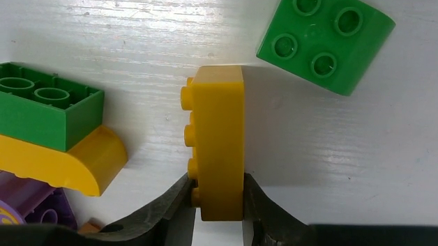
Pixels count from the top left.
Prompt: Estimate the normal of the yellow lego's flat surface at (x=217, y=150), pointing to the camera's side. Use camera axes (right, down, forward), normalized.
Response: (-0.04, 0.44, -0.90)

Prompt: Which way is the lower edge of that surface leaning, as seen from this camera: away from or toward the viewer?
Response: away from the viewer

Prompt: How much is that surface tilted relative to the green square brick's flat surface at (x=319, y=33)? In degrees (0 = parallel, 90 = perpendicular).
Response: 4 degrees

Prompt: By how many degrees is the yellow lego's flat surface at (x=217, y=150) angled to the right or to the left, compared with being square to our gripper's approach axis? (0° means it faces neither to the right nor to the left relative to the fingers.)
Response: 0 degrees

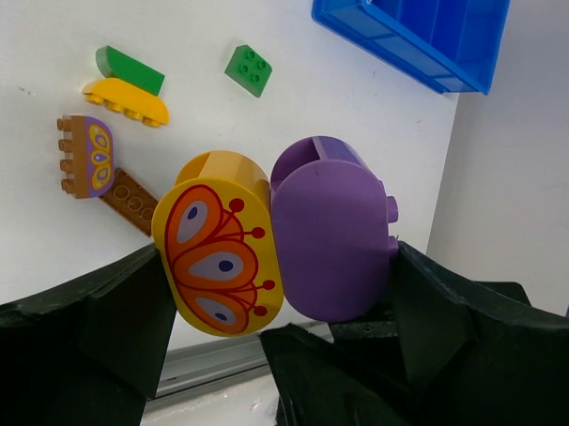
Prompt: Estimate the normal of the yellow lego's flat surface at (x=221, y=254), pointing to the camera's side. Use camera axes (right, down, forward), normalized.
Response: (0.00, 0.39, -0.92)

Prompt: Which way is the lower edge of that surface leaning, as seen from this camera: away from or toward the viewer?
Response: away from the viewer

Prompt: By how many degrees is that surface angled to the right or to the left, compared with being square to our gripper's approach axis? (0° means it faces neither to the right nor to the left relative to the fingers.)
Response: to the right by 3 degrees

